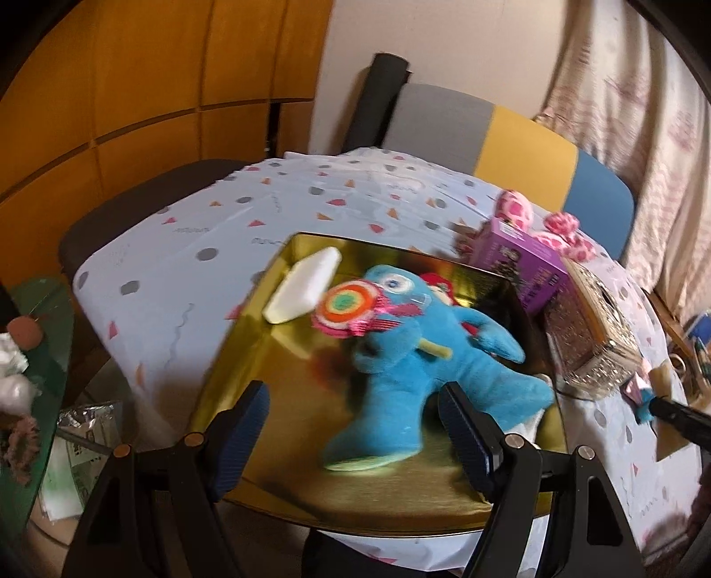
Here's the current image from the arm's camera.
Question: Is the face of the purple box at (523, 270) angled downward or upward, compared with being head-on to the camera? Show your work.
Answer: Normal (right, down, forward): (-0.38, 0.54, -0.75)
Result: down

